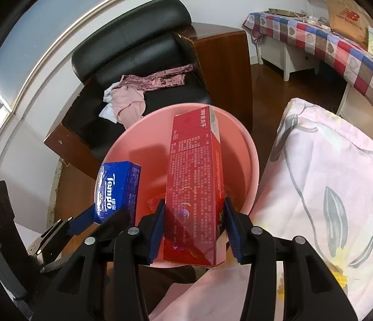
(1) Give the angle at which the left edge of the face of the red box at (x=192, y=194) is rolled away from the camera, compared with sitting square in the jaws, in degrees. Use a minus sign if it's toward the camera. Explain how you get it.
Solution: Normal (right, down, forward): [-0.45, -0.43, -0.78]
Line between the fingertips: [1.00, 0.00, -0.05]
Result: 24
